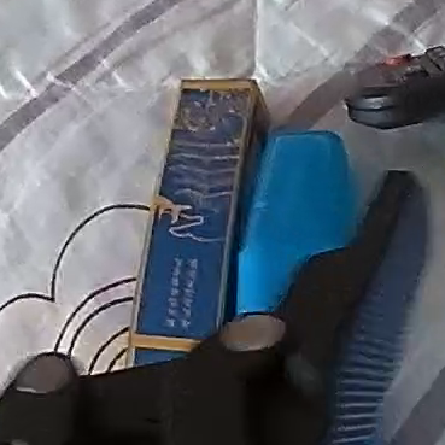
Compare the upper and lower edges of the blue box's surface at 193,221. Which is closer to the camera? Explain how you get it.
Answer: Normal (right, down, forward): (-0.32, -0.46, -0.82)
Result: Lower.
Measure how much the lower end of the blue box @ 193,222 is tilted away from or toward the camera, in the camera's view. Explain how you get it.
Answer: Ends: lower 167,374; upper 230,72
Axis, upper to lower (right, down, forward): (-0.20, 0.89, -0.42)
Result: 25° toward.
